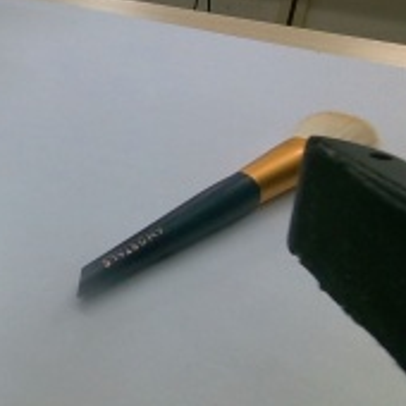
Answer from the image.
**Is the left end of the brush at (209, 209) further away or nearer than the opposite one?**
nearer

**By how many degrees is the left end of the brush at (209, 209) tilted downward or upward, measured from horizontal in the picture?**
downward by 33 degrees

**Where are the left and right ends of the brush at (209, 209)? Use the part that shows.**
(78, 294) and (357, 112)

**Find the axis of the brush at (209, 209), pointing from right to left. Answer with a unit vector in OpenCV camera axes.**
[-0.65, 0.45, -0.61]

